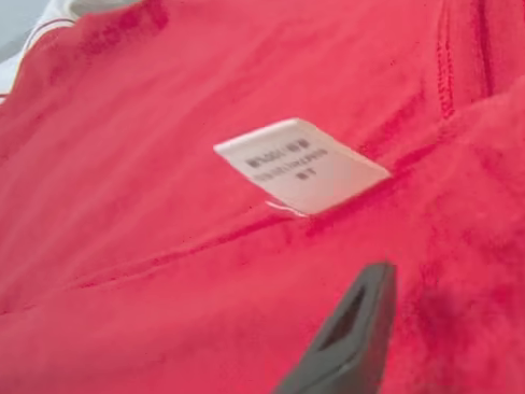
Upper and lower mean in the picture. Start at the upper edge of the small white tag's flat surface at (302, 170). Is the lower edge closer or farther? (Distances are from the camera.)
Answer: farther
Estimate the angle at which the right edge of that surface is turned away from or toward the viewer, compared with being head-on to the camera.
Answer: 4 degrees away
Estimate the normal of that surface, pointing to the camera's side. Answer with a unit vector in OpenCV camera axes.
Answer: [0.02, 0.77, -0.63]
